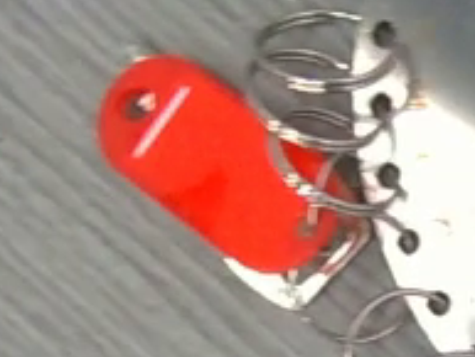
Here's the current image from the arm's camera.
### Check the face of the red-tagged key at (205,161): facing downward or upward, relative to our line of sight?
up

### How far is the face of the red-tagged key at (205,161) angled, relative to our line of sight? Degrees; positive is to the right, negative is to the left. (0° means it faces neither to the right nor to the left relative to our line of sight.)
-30

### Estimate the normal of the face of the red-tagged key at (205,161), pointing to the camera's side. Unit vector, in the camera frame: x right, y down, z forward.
x=-0.45, y=-0.31, z=-0.84

